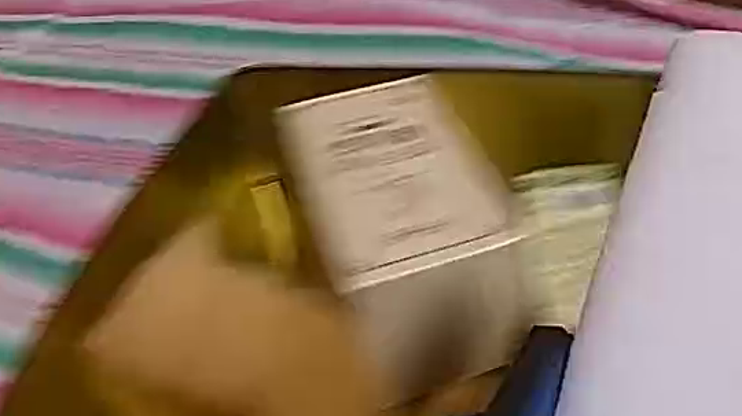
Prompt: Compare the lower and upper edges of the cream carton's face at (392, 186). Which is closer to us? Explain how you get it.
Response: Normal (right, down, forward): (-0.11, -0.78, -0.61)
Result: lower

